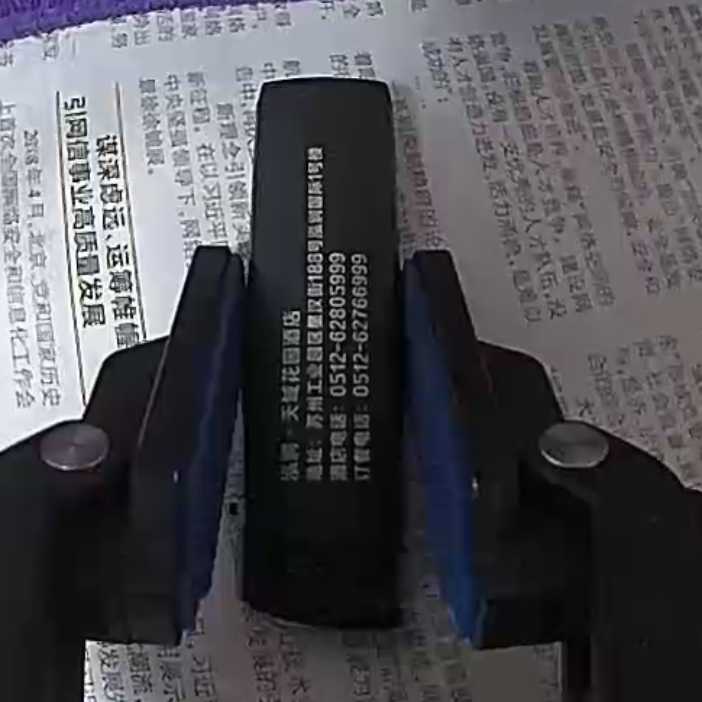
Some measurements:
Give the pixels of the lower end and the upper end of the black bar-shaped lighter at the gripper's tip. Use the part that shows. (317,630) and (328,77)
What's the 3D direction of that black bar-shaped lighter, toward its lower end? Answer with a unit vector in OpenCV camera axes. [-0.01, 0.99, -0.17]
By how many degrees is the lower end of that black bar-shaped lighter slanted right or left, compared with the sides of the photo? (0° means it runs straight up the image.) Left by 1 degree
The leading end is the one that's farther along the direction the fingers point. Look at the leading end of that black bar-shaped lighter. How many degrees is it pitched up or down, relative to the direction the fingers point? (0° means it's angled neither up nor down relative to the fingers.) Up by 46 degrees
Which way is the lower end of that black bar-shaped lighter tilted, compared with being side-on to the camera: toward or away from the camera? Toward
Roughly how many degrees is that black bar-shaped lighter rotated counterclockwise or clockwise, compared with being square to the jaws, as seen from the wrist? Clockwise by 2 degrees
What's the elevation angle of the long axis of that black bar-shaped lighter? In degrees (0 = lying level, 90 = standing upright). 3 degrees
